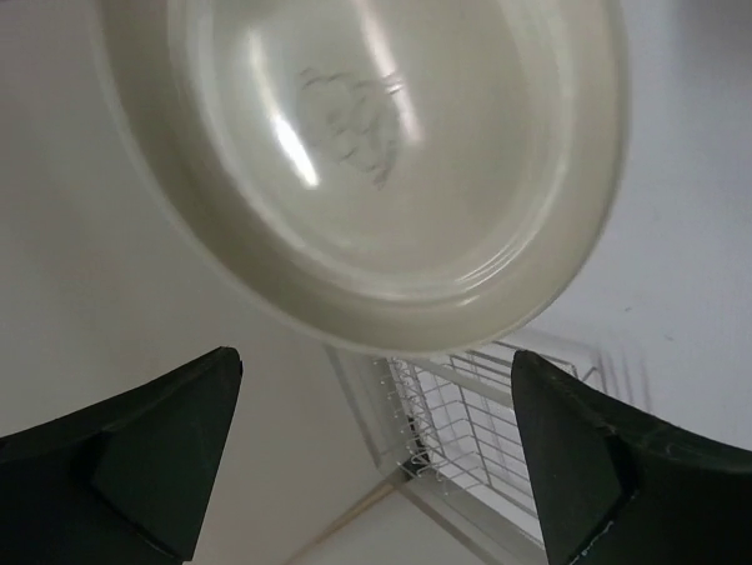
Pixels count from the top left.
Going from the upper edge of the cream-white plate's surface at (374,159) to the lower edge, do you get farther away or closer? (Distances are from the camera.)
Farther away.
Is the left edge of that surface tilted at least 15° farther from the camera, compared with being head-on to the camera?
Yes.
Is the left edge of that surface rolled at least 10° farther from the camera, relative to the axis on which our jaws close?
Yes.
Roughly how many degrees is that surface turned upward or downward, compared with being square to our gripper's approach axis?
Up by 14°.
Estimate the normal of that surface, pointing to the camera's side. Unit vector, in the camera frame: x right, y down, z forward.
(-0.47, 0.50, -0.73)
